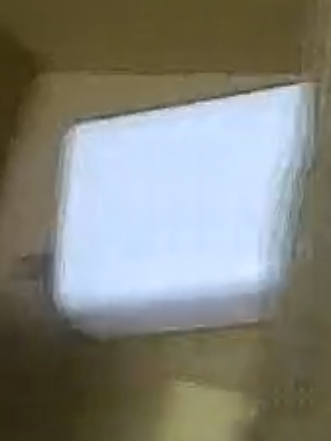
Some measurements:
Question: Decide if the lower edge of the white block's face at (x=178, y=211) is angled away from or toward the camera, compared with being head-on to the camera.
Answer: Toward the camera.

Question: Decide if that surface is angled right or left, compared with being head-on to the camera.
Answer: Left.

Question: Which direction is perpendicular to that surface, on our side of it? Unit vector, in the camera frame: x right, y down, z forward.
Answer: (-0.44, -0.38, -0.81)

